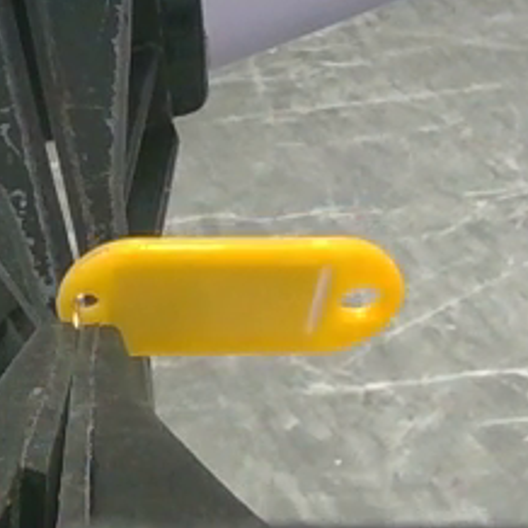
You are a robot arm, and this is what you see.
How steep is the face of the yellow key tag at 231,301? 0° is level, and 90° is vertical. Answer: 82°
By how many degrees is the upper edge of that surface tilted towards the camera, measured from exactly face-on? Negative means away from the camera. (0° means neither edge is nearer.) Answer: 37
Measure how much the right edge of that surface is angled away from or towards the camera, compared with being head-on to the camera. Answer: away by 13°
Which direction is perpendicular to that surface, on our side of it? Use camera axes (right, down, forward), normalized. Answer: x=0.21, y=0.57, z=-0.80
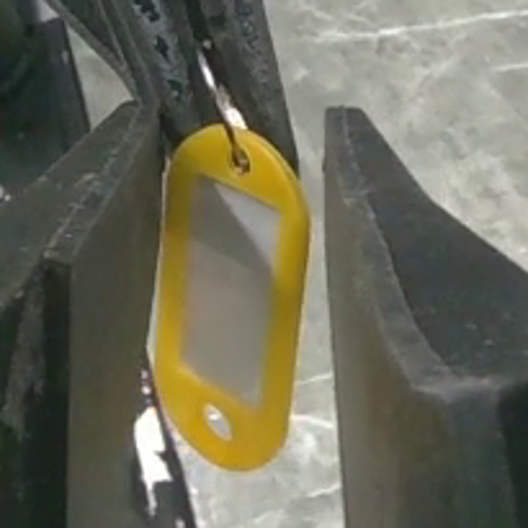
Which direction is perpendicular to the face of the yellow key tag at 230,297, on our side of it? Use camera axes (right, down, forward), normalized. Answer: x=-0.50, y=0.33, z=-0.80
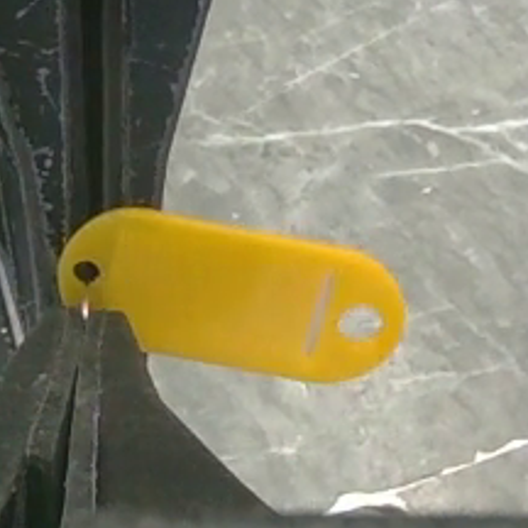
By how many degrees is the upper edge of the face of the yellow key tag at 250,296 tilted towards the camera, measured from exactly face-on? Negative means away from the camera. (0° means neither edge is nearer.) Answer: 29
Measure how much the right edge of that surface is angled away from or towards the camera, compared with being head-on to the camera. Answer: away by 10°
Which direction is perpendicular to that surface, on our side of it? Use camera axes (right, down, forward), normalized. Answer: x=0.17, y=0.45, z=-0.88
